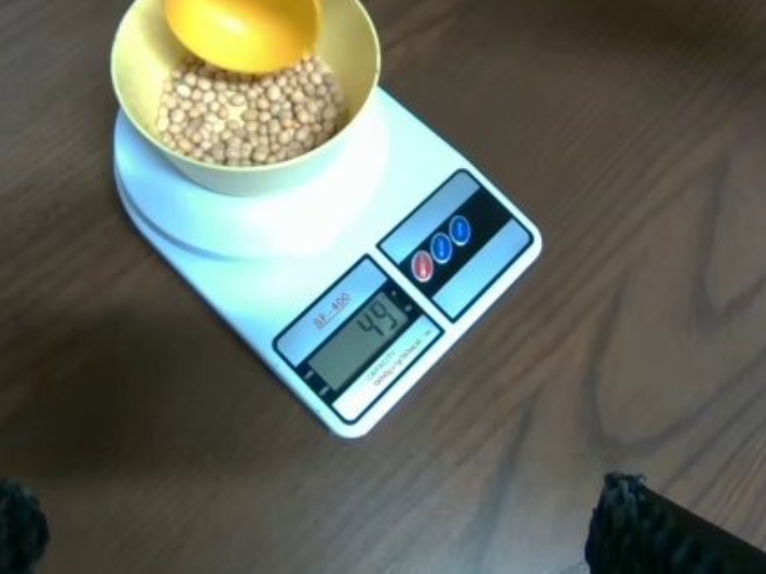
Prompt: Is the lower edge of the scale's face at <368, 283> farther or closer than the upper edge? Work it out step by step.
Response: Normal (right, down, forward): [0.19, -0.29, -0.94]
Result: Closer

